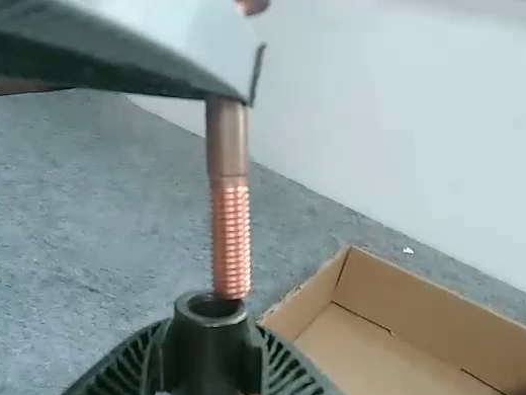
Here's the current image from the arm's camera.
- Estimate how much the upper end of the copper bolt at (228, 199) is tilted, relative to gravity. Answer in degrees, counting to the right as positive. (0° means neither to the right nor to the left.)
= -13
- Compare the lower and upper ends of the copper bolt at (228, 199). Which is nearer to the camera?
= The upper end.
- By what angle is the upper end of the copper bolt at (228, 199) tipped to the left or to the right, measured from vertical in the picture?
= To the left by 3 degrees.
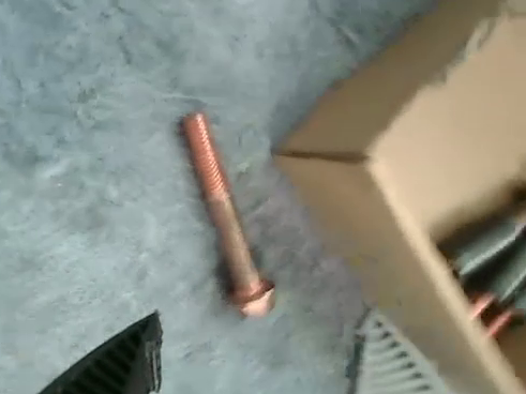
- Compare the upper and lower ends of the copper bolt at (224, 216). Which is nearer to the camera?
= The upper end.
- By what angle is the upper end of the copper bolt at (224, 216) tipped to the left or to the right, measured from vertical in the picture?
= To the left by 19 degrees.
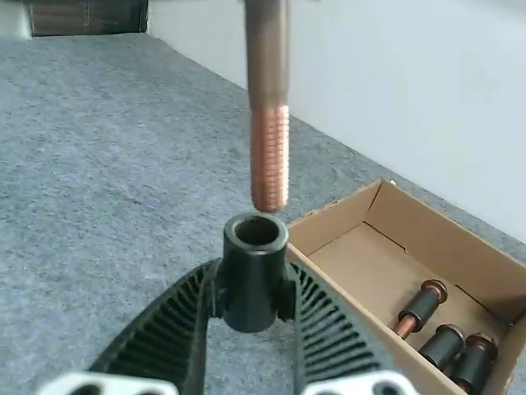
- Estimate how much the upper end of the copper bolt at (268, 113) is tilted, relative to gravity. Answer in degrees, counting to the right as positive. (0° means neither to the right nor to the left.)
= -15
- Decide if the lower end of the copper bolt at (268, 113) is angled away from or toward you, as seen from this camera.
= Away from me.
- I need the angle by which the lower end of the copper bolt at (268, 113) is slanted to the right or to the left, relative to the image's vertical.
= To the right by 1 degree.
